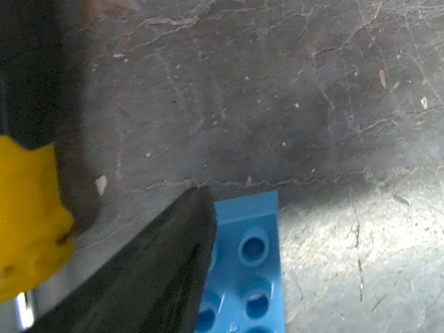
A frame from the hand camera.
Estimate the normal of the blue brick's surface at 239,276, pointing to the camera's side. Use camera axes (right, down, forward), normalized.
(-0.14, 0.25, -0.96)
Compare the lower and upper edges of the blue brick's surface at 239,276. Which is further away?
Lower.
